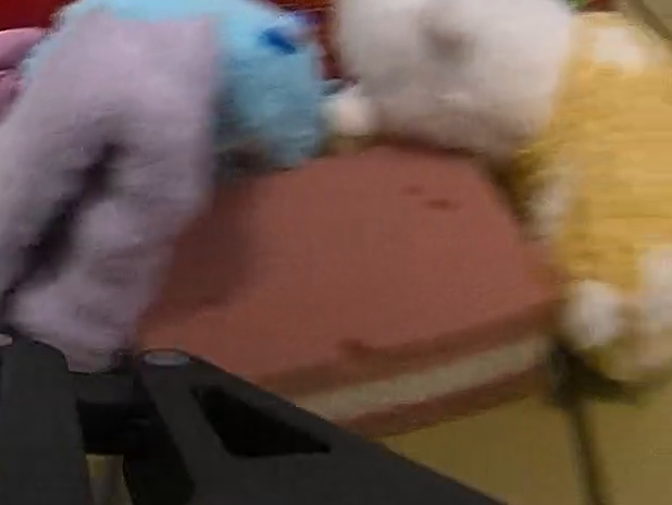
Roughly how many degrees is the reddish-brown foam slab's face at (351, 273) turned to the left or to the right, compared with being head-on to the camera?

Right by 6 degrees

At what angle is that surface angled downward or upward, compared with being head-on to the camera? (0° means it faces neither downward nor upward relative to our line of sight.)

Up by 43 degrees

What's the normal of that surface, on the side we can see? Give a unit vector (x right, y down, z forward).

x=0.05, y=-0.70, z=-0.71

